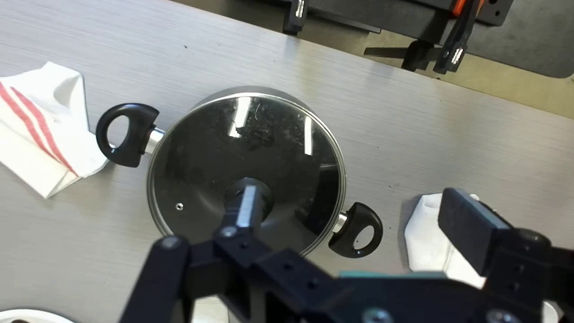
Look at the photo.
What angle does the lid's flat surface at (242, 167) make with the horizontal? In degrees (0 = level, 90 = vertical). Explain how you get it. Normal (right, down, forward): x=-0.01, y=0.23, z=-0.97
Up: x=0.05, y=0.36, z=-0.93
Result: 9 degrees
